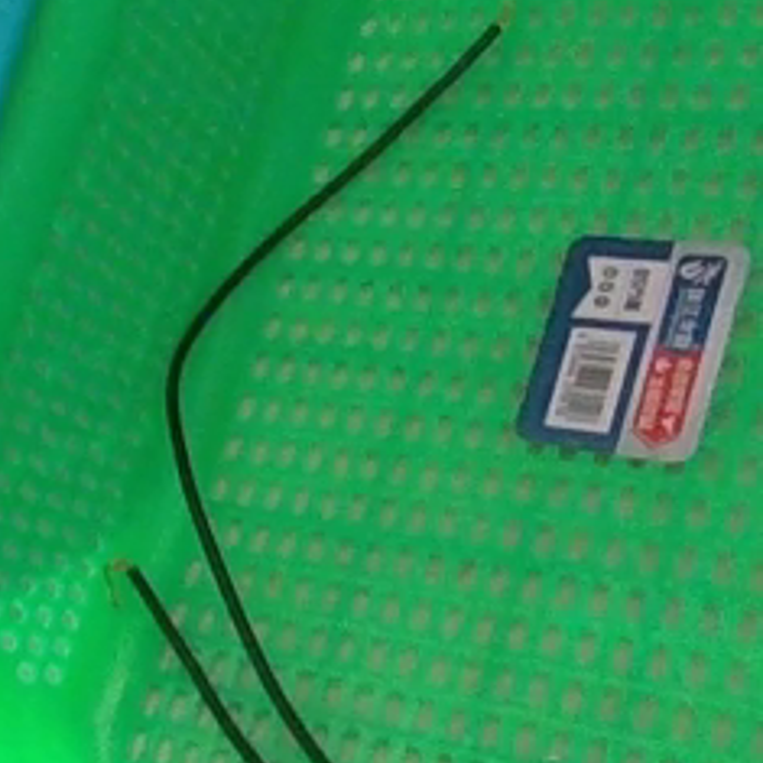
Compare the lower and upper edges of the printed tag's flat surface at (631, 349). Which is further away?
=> the upper edge
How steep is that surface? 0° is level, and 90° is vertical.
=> 1°
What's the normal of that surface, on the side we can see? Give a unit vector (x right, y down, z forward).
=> x=-0.02, y=-0.45, z=-0.89
